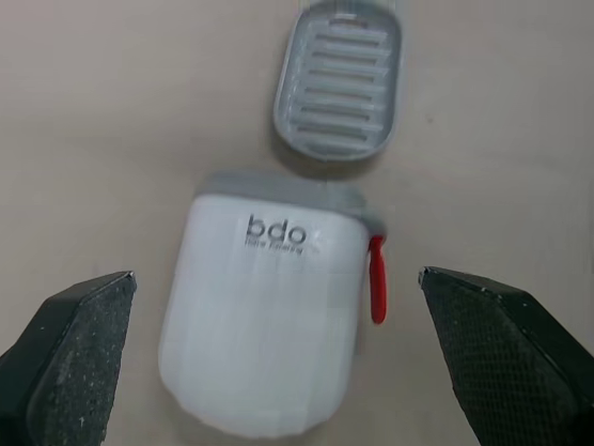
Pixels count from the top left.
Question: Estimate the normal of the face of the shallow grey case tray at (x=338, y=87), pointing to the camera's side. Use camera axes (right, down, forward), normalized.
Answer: [0.03, -0.45, -0.89]

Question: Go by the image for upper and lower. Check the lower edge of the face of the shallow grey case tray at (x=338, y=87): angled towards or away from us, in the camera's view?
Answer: towards us

